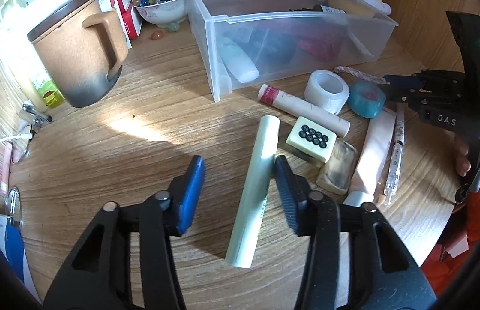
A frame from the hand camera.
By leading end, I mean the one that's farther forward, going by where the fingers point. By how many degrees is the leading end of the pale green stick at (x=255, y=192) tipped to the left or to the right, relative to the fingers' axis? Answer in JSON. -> {"direction": "right", "degrees": 17}
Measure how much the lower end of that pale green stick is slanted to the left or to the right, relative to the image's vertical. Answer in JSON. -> {"direction": "left", "degrees": 13}
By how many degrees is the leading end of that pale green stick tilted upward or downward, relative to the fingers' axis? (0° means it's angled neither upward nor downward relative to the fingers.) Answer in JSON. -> {"direction": "up", "degrees": 38}
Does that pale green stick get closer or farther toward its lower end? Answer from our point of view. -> closer
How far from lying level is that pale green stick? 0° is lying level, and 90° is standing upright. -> 0 degrees
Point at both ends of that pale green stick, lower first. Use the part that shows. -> (x=235, y=267) and (x=271, y=115)
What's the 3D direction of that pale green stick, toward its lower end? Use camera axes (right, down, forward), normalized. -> (-0.24, 0.88, -0.41)
